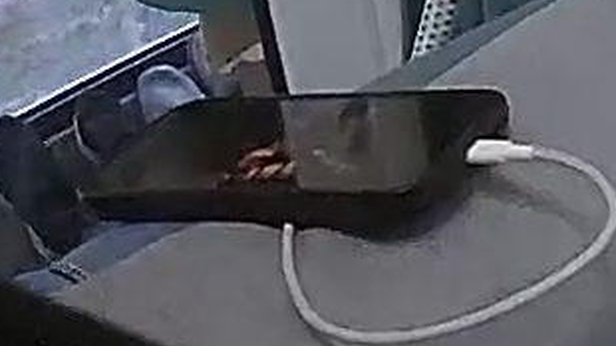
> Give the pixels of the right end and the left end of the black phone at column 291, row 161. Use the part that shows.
column 507, row 154 and column 78, row 173
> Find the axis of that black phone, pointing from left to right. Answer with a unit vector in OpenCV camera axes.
(0.85, -0.01, -0.52)
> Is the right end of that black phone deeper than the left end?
nope
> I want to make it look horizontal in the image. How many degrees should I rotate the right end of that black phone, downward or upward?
turn it 3° down
